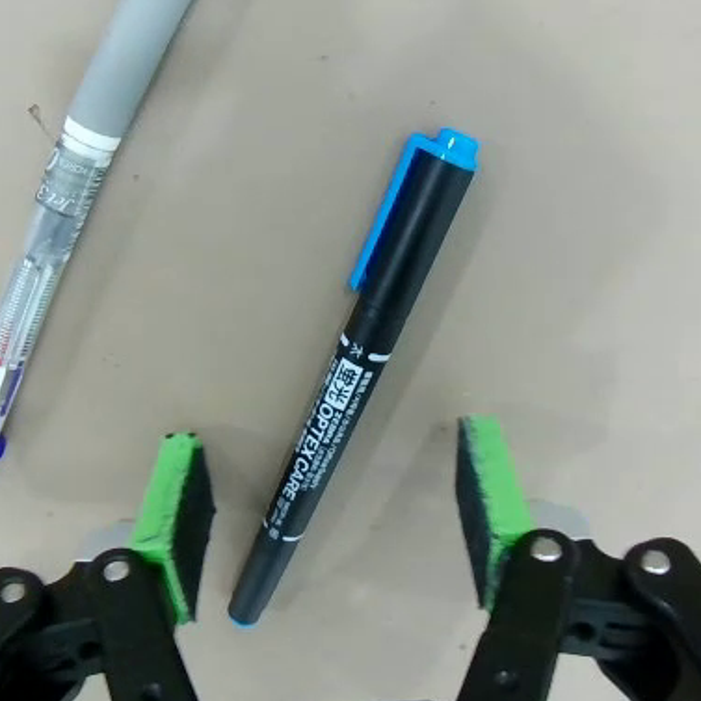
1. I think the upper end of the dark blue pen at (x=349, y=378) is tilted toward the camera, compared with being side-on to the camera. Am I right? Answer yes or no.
Yes
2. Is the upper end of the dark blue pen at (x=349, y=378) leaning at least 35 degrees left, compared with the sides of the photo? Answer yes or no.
No
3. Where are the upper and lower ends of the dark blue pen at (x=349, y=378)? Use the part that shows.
(x=453, y=130) and (x=240, y=623)
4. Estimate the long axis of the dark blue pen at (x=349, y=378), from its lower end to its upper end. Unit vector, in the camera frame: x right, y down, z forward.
x=0.36, y=-0.85, z=-0.39
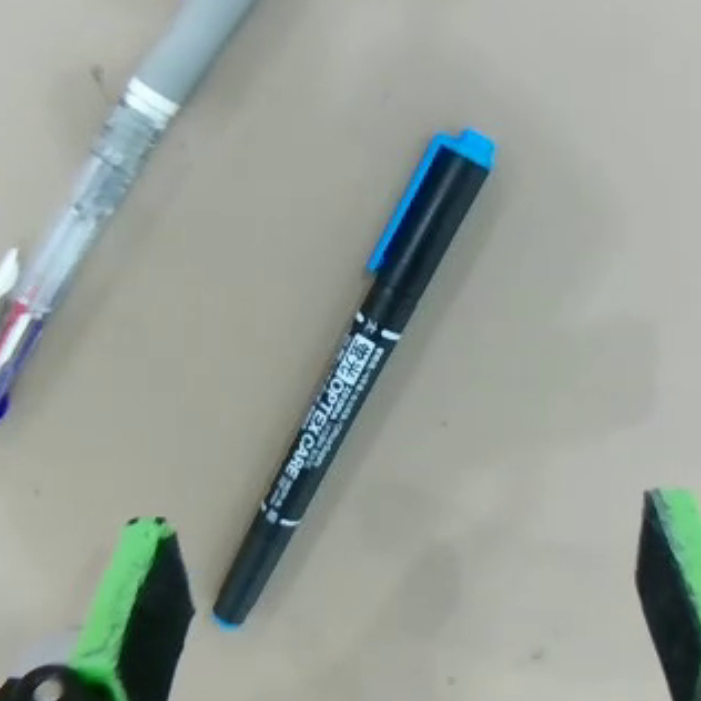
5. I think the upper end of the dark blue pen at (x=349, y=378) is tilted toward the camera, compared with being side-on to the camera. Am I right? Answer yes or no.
Yes
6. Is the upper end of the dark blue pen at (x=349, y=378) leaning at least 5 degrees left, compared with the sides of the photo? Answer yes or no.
No
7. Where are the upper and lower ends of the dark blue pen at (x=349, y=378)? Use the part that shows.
(x=471, y=131) and (x=228, y=627)
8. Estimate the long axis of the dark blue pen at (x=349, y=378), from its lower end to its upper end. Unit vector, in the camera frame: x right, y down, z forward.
x=0.42, y=-0.87, z=-0.26
